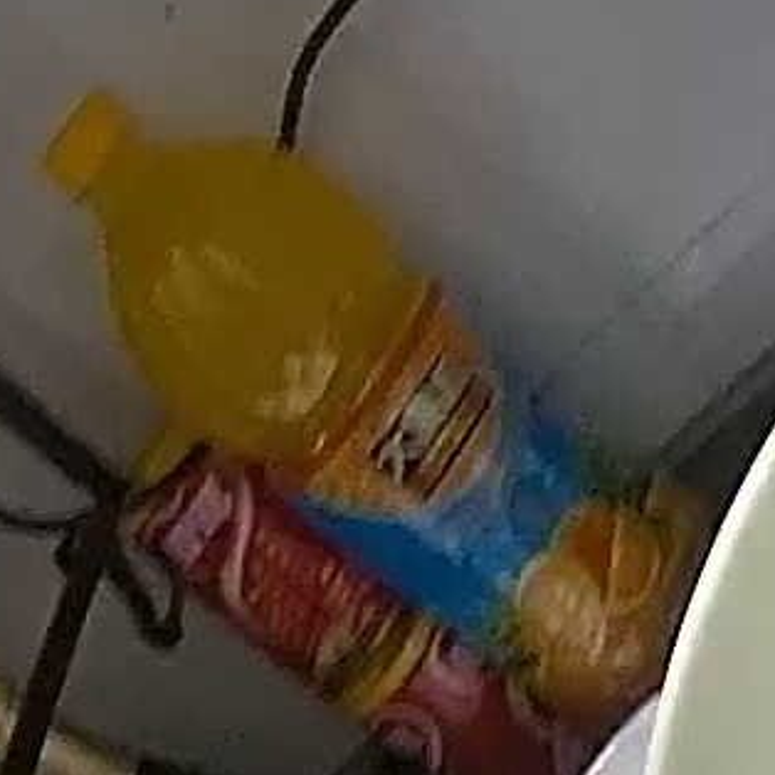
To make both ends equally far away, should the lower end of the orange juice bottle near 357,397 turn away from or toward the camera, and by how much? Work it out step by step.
Ends: lower 654,684; upper 87,92
Axis, upper to lower (right, down, forward): [0.72, 0.68, 0.14]
Result: Turn it 8 degrees toward the camera

